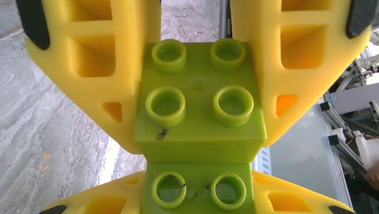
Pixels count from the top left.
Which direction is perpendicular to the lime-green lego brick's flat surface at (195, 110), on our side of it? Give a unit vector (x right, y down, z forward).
[-0.06, -0.42, -0.91]

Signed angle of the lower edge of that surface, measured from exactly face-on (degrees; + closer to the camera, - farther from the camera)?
24

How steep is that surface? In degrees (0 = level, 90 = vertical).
49°

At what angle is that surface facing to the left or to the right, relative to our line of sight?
2° to the left

